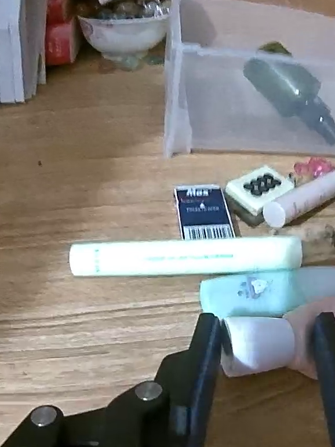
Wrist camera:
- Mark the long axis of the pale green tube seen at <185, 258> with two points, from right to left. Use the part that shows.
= <303, 253> and <69, 261>
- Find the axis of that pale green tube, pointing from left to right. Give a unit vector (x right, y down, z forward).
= x=0.99, y=-0.03, z=-0.11
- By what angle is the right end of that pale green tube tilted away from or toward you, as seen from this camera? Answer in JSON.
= {"direction": "toward", "degrees": 4}
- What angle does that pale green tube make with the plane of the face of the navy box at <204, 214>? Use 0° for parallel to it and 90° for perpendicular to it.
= 5°
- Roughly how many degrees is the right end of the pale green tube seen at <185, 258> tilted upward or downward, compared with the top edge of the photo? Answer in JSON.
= {"direction": "up", "degrees": 2}
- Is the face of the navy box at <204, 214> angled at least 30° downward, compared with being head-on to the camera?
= no
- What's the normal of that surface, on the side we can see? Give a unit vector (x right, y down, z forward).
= x=0.00, y=-0.70, z=-0.72
